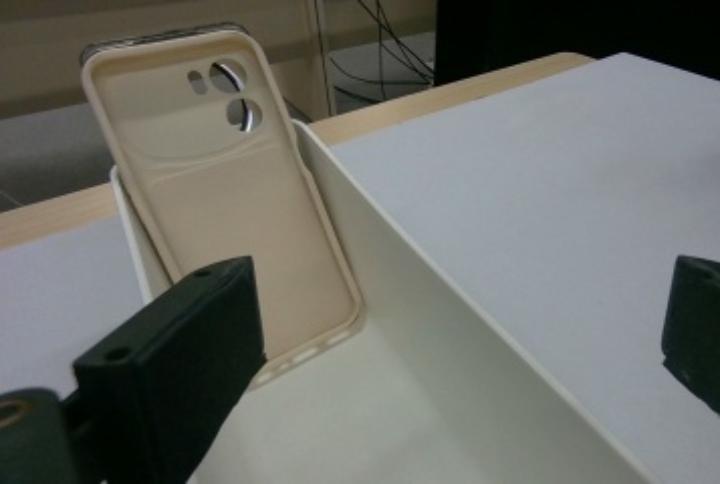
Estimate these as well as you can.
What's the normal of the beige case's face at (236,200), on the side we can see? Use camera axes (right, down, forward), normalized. [0.28, 0.02, -0.96]
